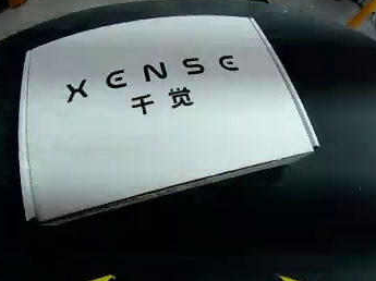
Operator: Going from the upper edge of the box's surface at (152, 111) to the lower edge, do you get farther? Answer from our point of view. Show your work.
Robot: Normal (right, down, forward): (0.14, -0.38, -0.92)
Result: No
